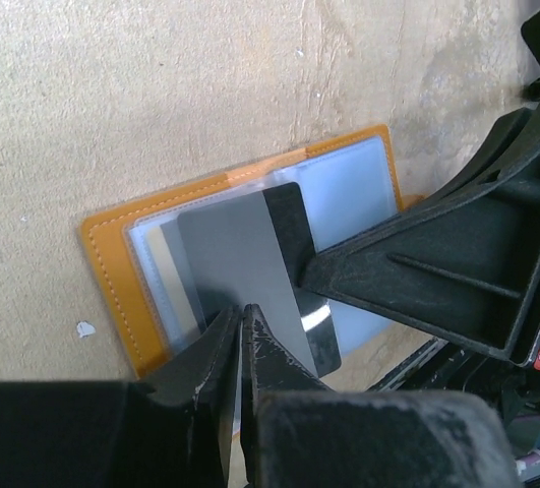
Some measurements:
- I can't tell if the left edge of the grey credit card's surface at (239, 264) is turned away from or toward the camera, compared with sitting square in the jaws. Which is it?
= Toward
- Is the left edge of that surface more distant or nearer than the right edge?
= Nearer
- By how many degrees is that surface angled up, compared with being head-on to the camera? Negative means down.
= -4
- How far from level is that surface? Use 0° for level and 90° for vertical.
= 7 degrees
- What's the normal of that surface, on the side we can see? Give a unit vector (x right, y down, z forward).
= (0.50, 0.02, -0.86)
